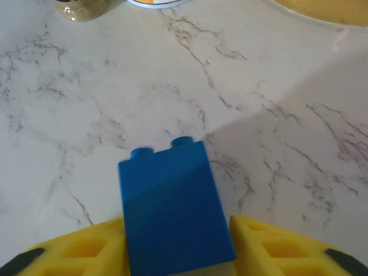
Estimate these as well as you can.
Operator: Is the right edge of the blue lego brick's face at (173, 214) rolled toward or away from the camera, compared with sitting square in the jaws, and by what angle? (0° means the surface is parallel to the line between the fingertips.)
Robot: Toward by 2 degrees
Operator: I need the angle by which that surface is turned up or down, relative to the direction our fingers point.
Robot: Up by 44 degrees
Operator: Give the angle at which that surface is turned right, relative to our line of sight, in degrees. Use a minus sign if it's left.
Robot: -5
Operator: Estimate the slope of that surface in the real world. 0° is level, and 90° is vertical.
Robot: 6 degrees
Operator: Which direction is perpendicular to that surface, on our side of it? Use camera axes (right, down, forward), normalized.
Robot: (-0.04, -0.34, -0.94)
